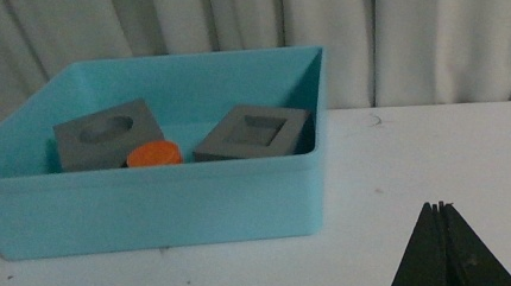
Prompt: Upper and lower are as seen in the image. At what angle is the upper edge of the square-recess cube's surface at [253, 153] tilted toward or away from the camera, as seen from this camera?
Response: Away from the camera by 56°.

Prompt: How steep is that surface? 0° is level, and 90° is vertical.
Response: 2°.

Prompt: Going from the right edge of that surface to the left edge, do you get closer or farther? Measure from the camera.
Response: Farther.

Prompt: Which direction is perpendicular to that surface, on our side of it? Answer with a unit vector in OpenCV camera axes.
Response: (-0.13, -0.83, -0.54)

